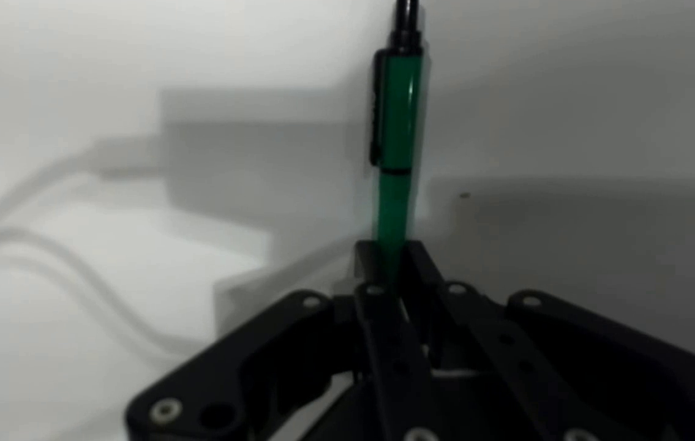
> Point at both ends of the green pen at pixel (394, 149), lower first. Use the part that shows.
(388, 284) and (401, 0)
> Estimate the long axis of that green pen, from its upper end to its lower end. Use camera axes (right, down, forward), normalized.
[0.00, 0.92, 0.38]
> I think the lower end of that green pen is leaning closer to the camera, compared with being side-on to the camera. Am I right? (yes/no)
no
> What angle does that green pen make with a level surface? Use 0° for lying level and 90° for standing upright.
2 degrees
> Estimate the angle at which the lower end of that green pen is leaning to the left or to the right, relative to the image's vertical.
3 degrees to the left
